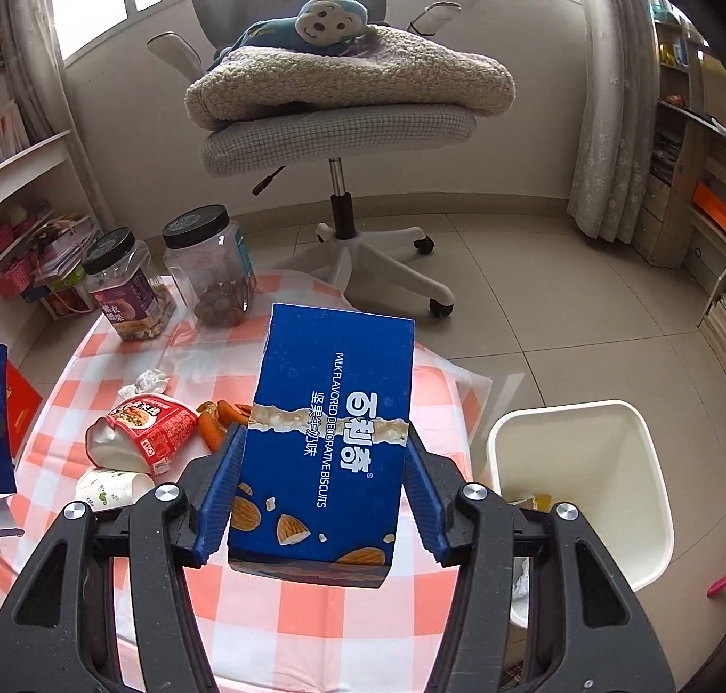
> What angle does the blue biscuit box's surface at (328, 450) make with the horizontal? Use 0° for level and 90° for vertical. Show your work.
Normal (right, down, forward): x=0.11, y=-0.42, z=-0.90
Up: x=-0.07, y=-0.68, z=-0.73
Result: 21°
